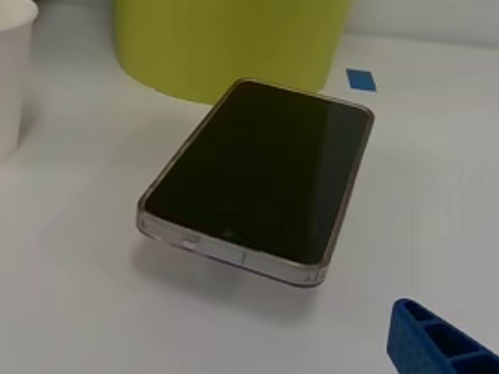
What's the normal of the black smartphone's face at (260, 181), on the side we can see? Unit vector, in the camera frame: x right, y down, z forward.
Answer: (0.17, -0.83, -0.53)
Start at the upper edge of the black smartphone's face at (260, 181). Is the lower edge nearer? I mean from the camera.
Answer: yes
